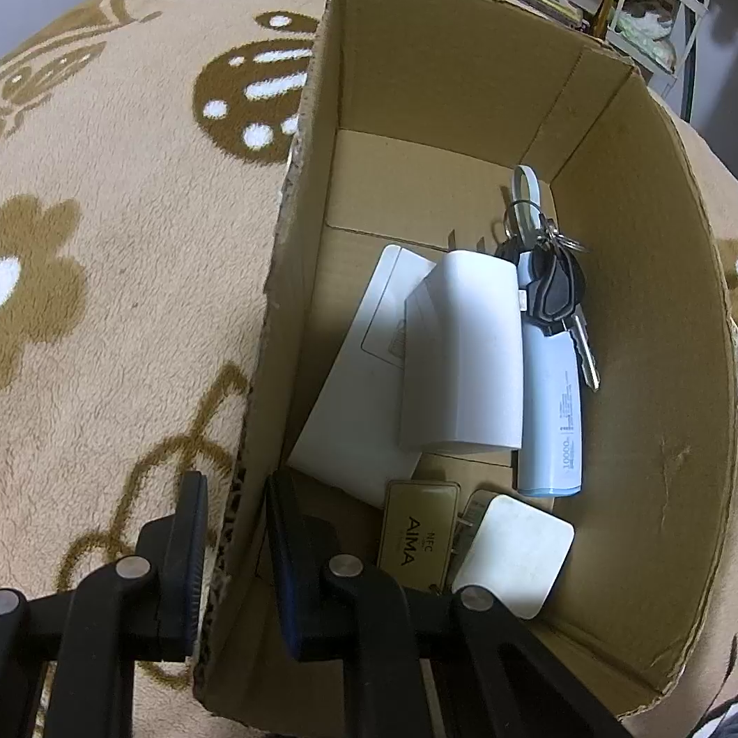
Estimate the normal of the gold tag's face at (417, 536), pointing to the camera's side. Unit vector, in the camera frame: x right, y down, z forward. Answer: x=0.05, y=-0.15, z=-0.99
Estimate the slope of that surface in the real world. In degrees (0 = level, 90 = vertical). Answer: 9°
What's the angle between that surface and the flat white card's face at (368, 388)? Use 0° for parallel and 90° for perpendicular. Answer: 9°
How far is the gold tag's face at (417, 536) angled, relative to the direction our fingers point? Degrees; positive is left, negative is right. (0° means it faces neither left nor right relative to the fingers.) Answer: 17
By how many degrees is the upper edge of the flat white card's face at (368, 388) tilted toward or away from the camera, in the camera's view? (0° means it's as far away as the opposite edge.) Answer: 11° away from the camera
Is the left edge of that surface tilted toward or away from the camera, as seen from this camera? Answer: toward the camera
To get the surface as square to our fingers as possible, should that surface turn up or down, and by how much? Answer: turn it 28° down
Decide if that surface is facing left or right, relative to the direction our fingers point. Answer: left
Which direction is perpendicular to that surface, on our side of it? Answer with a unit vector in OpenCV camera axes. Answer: x=0.18, y=-0.23, z=-0.96
